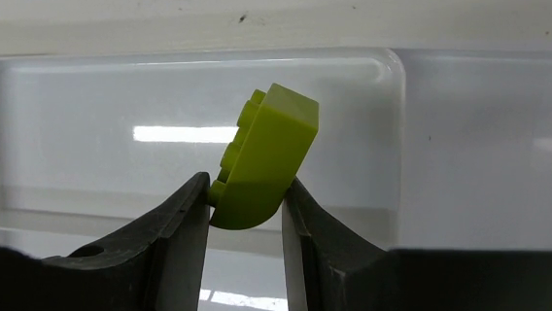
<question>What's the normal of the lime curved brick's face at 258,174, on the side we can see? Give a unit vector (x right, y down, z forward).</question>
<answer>[0.04, 0.45, -0.89]</answer>
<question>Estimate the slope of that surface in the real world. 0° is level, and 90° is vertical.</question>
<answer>24 degrees</answer>
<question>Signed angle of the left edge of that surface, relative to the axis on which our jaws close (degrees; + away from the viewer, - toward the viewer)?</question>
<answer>-1</answer>
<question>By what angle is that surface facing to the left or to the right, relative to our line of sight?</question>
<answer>0 degrees</answer>
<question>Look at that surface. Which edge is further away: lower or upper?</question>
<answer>the lower edge</answer>
